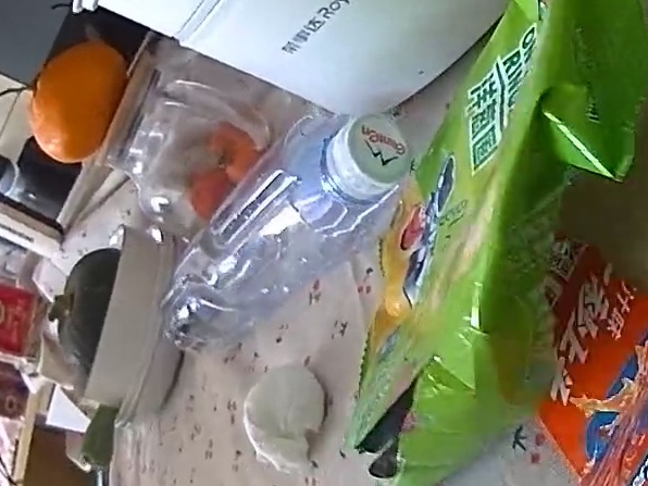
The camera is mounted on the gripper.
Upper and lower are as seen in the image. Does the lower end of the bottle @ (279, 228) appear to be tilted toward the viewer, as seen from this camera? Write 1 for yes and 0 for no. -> 0
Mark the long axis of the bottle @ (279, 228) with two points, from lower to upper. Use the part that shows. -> (174, 347) and (394, 118)
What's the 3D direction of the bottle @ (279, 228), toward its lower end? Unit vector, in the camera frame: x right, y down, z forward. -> (-0.52, 0.44, 0.73)
